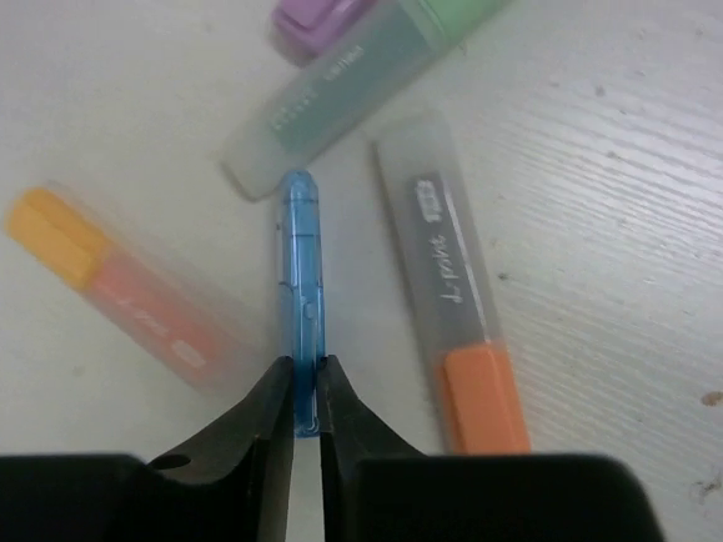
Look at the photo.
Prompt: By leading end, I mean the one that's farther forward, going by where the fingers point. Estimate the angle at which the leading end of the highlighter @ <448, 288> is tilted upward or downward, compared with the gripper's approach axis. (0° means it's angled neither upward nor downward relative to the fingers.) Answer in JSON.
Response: {"direction": "up", "degrees": 35}

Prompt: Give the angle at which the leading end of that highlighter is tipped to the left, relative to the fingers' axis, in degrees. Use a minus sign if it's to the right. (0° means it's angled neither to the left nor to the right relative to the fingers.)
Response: 16

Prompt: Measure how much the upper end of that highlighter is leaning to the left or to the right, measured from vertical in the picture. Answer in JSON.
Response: {"direction": "left", "degrees": 15}

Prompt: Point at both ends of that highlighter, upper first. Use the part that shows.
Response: <403, 121> and <493, 458>

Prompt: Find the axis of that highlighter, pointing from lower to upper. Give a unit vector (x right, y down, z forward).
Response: (-0.25, -0.96, 0.13)

